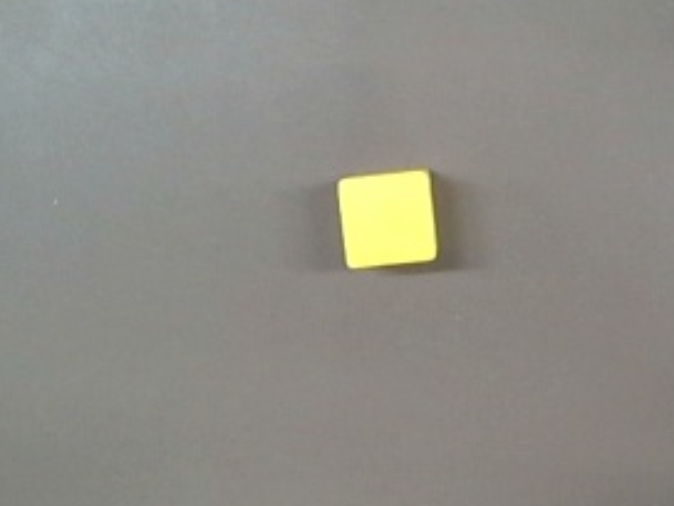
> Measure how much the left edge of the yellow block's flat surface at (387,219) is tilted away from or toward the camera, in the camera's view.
4 deg away.
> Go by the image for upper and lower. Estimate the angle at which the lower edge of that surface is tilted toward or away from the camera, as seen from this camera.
4 deg away.
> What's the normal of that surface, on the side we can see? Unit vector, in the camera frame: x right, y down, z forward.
x=-0.13, y=0.10, z=-0.99
